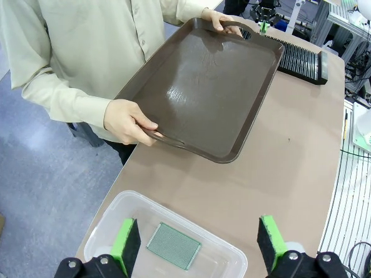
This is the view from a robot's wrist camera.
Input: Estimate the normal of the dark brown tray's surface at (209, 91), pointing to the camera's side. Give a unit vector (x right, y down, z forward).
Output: [-0.10, -0.44, -0.89]
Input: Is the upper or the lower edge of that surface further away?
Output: upper
